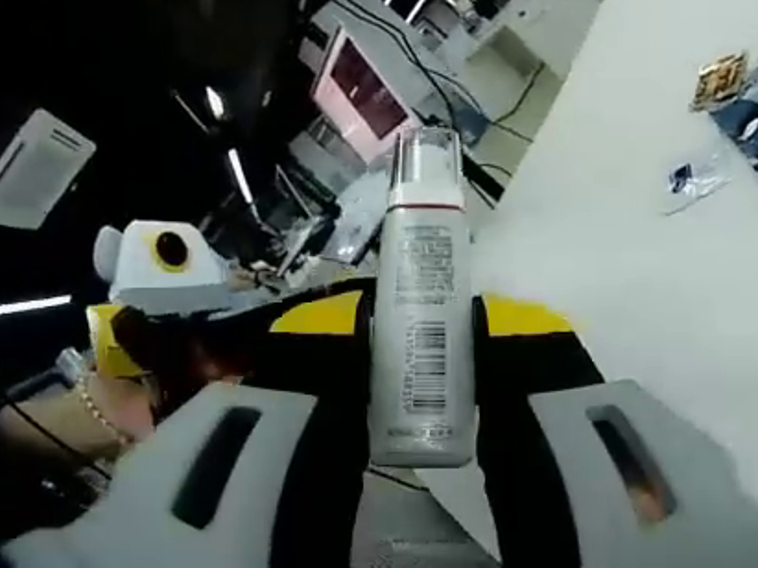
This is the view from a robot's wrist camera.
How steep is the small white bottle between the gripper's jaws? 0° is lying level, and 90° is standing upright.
20°.

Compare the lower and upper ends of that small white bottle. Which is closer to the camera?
The lower end.

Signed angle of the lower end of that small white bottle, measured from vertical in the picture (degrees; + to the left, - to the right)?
2

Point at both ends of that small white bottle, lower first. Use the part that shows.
[417, 467] and [430, 128]

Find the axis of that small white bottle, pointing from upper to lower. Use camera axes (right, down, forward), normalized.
x=-0.10, y=0.90, z=-0.43

